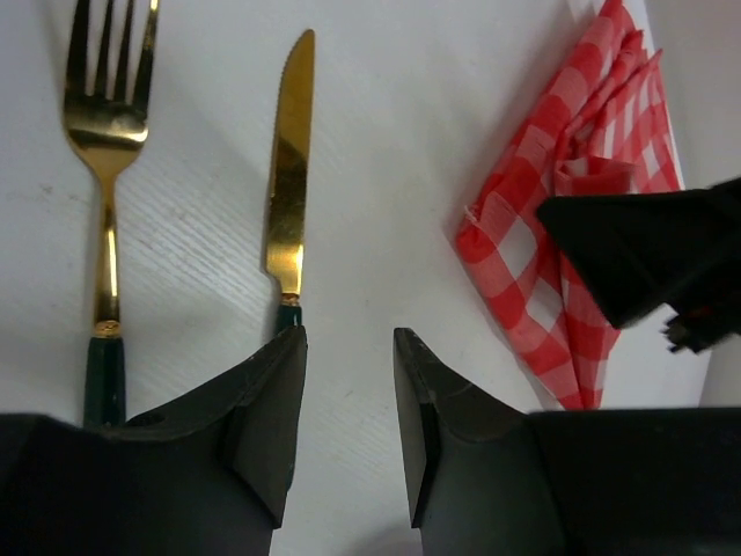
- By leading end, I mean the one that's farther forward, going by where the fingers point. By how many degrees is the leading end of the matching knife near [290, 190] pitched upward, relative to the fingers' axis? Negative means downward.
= 40
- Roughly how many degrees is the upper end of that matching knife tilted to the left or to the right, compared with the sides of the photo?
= right by 4°
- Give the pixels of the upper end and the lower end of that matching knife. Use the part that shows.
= [300, 28] and [281, 334]
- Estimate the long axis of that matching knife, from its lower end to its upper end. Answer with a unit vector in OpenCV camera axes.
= x=0.06, y=-1.00, z=0.00
